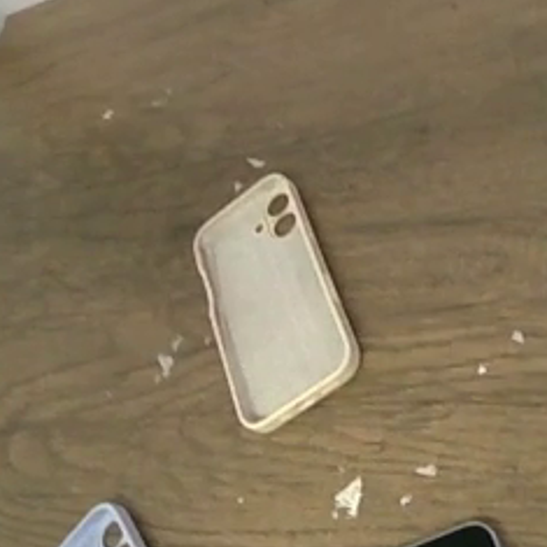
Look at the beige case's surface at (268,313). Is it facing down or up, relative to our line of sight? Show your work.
Normal (right, down, forward): x=-0.60, y=-0.40, z=-0.69
Result: up
